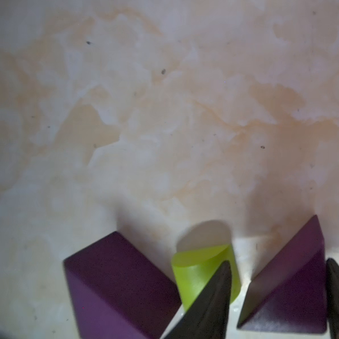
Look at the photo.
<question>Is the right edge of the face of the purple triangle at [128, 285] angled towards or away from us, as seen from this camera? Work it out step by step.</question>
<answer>Normal (right, down, forward): (0.43, -0.74, -0.53)
Result: Away.</answer>
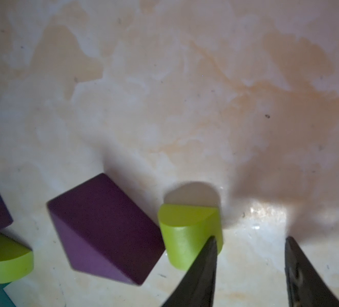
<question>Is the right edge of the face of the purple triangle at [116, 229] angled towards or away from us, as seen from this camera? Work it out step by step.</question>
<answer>Normal (right, down, forward): (0.47, -0.55, -0.69)
Result: Away.</answer>
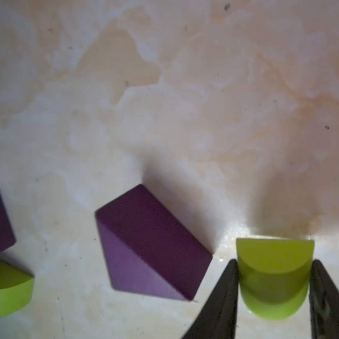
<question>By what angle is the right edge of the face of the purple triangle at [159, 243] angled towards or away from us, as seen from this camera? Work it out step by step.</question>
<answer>Normal (right, down, forward): (0.52, -0.55, -0.65)
Result: Away by 30°.</answer>
